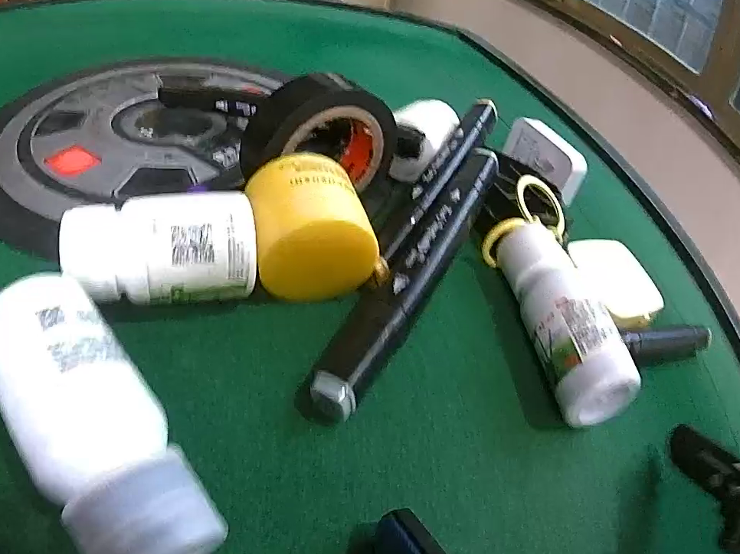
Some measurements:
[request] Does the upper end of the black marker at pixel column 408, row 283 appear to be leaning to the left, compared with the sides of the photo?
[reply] No
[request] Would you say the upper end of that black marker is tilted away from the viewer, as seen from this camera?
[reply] Yes
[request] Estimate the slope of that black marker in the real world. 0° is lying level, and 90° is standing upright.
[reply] 8 degrees
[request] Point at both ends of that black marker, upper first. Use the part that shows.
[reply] column 489, row 150 and column 317, row 411
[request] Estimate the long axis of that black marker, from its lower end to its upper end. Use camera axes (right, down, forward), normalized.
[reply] [0.47, -0.60, 0.65]
